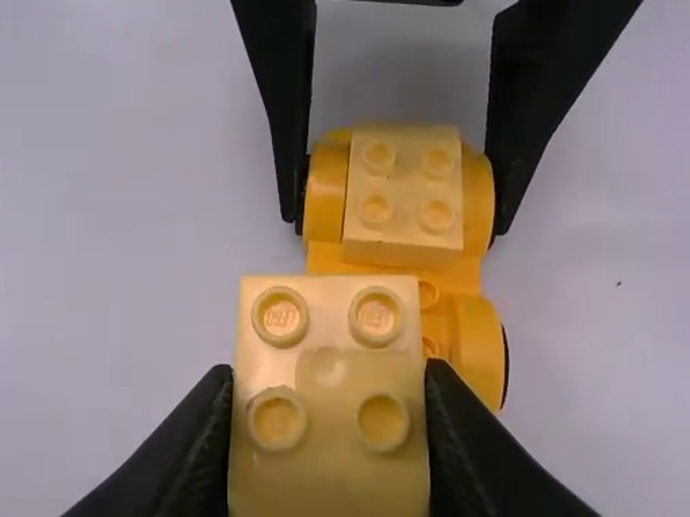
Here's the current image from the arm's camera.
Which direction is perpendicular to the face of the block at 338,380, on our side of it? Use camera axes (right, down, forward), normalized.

(0.03, -0.27, -0.96)

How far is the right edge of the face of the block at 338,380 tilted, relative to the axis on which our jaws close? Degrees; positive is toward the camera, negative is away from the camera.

-1

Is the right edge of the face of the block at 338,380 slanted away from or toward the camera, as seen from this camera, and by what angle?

1° away from the camera.

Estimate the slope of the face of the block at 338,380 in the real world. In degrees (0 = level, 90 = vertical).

5°.

